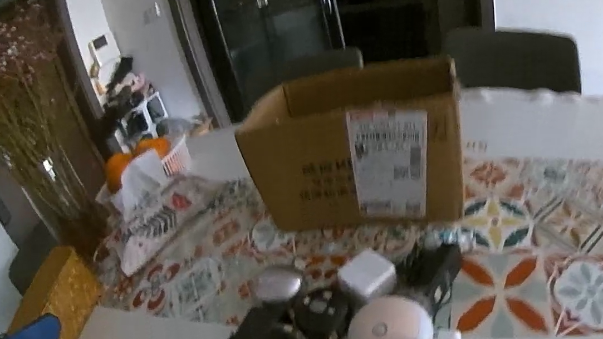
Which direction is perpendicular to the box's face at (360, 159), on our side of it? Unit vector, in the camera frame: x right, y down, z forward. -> (-0.27, 0.57, -0.78)
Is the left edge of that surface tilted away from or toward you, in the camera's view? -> away
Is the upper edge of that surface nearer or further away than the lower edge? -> nearer
